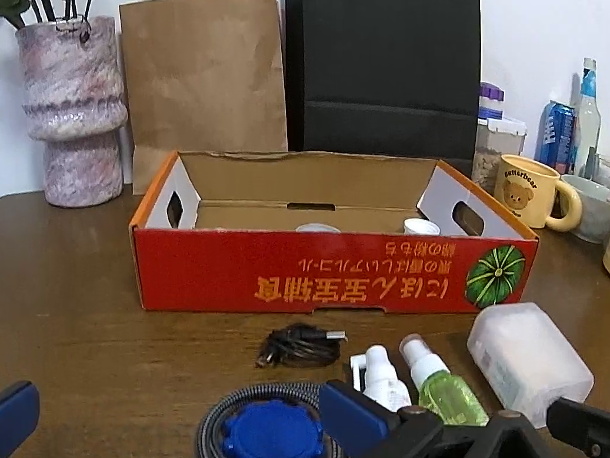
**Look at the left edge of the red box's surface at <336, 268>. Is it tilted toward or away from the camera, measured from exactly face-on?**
toward

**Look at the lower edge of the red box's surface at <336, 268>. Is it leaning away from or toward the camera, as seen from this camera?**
away

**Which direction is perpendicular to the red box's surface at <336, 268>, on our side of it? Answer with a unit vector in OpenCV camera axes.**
[0.13, 0.45, -0.88]

